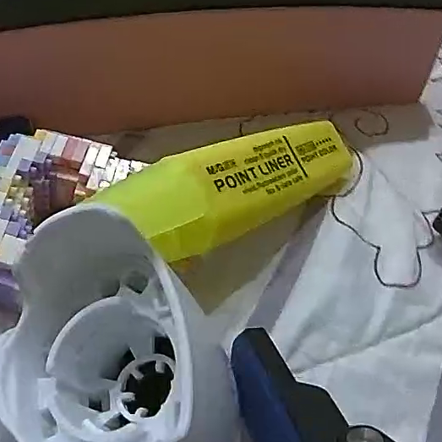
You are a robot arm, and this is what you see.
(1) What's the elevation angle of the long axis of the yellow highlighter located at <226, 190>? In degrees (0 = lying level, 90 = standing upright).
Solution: 15°
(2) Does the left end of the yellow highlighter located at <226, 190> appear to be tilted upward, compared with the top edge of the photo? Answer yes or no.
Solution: No
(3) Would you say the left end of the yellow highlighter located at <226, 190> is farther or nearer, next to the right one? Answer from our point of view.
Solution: Nearer
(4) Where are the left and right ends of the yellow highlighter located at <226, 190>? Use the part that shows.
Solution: <105, 234> and <347, 146>
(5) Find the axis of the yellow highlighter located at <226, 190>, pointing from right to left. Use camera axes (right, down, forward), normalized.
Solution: x=-0.68, y=0.27, z=-0.68
